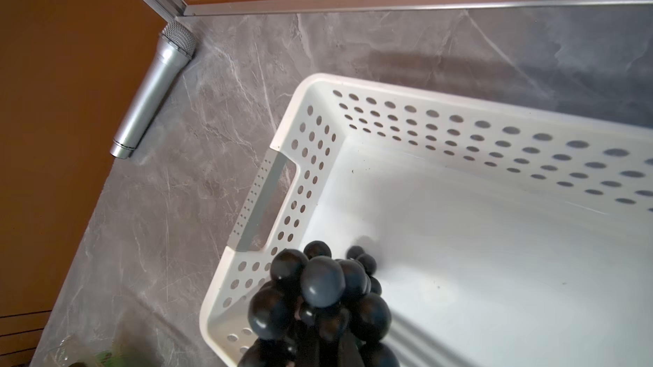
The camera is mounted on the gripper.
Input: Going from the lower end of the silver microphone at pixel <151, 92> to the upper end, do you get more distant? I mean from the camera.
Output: no
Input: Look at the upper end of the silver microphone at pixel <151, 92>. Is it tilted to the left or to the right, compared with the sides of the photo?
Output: to the right
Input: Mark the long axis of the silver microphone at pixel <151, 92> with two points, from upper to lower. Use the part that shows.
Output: <184, 26> and <117, 157>
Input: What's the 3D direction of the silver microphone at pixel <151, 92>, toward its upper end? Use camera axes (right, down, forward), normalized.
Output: (0.60, -0.79, -0.12)
